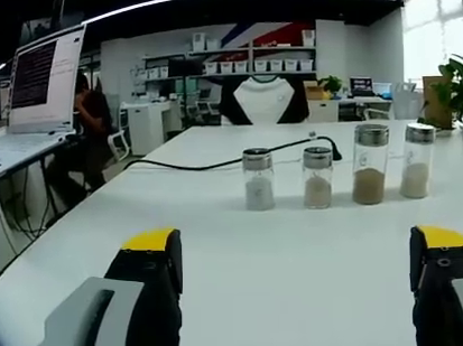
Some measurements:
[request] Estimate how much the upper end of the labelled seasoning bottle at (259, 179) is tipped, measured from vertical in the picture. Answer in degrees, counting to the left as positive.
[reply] 5
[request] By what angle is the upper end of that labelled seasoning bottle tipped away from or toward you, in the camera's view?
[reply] 20 deg toward.
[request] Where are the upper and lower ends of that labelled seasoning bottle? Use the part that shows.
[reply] (256, 148) and (262, 209)
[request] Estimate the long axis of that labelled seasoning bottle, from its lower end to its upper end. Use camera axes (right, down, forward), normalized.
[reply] x=-0.10, y=-0.95, z=-0.30
